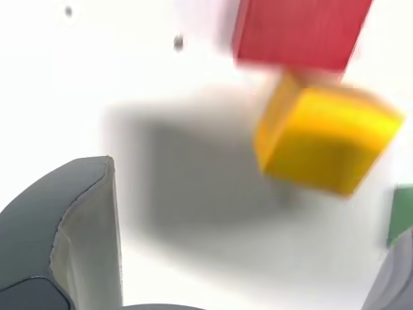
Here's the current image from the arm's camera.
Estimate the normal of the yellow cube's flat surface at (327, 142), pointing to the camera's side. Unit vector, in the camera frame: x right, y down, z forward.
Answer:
(-0.11, 0.50, -0.86)
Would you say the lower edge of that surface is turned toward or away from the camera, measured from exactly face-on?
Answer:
Away.
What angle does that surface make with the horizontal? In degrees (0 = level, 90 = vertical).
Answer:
9°.
